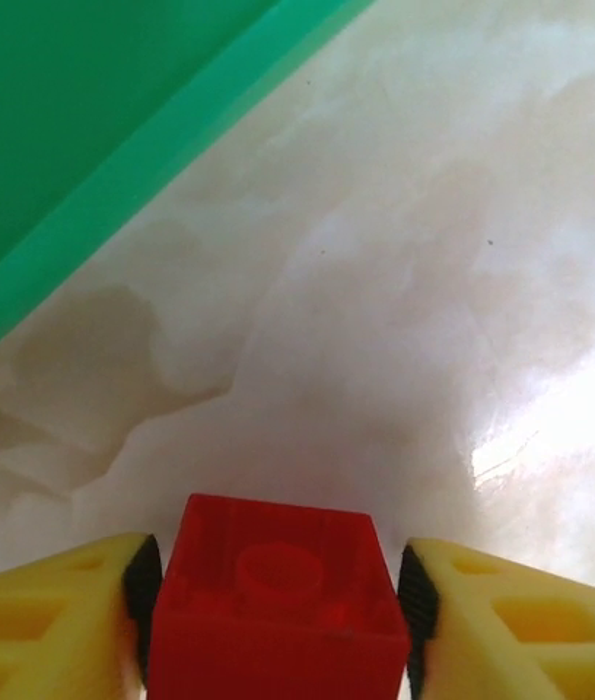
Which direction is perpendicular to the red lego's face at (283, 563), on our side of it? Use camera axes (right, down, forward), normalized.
(0.14, -0.96, -0.25)

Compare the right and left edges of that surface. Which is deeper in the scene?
right

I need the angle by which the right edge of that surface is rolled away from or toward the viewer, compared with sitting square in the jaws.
away by 7 deg

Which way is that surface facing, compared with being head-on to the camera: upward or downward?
up

